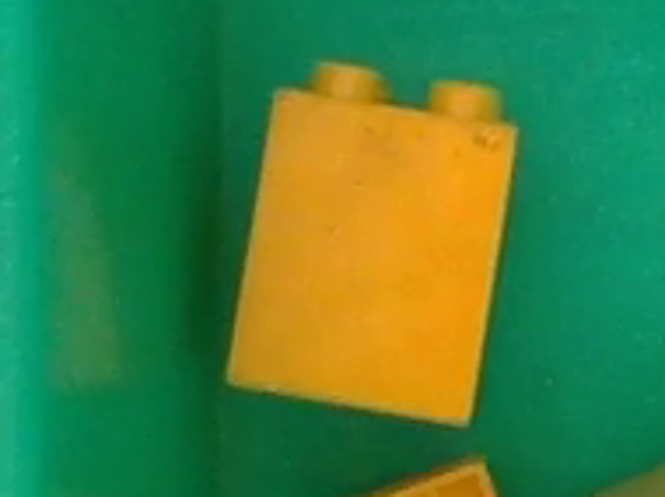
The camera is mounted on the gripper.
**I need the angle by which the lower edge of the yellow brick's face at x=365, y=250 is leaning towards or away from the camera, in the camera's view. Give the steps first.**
Normal (right, down, forward): (-0.08, -0.02, -1.00)
Result: towards by 1 degree

